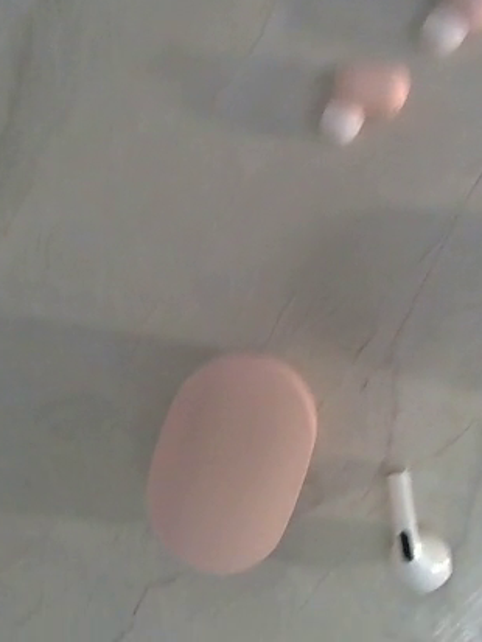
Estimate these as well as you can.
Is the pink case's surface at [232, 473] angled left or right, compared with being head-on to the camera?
left
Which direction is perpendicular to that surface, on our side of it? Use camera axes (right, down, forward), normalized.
[-0.13, 0.03, -0.99]
